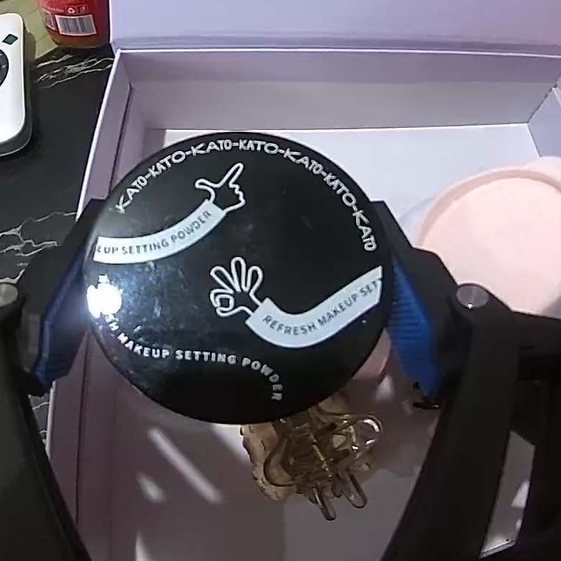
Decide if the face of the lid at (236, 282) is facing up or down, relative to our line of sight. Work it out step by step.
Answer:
Normal (right, down, forward): [0.10, -0.21, -0.97]
Result: up
